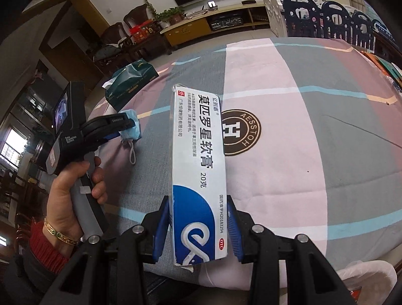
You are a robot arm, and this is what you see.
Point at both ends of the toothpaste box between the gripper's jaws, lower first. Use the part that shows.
<201, 265> and <193, 84>
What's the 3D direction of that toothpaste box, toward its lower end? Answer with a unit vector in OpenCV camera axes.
[0.05, 0.97, -0.24]
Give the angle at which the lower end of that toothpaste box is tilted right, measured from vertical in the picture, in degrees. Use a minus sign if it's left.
3
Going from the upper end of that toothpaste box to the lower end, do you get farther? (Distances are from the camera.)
No
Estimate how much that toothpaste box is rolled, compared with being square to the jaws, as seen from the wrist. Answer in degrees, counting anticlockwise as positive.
3
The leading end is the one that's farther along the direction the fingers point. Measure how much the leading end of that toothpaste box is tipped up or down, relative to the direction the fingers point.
64° up
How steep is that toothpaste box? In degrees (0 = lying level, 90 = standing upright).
18°
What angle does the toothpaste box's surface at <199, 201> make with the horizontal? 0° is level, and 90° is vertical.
48°
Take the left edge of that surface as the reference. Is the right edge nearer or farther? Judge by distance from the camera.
Farther
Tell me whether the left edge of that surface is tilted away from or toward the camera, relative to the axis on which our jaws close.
Toward
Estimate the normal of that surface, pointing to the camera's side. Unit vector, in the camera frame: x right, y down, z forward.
[0.41, -0.24, -0.88]
